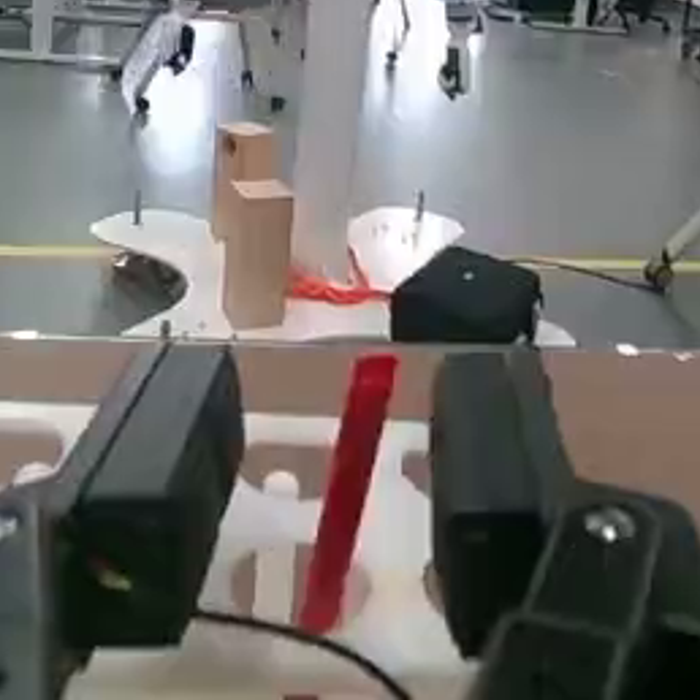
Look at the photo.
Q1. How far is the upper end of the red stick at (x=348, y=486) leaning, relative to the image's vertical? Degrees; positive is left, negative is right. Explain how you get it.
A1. Ends: upper (x=379, y=353); lower (x=315, y=632)
Result: -13

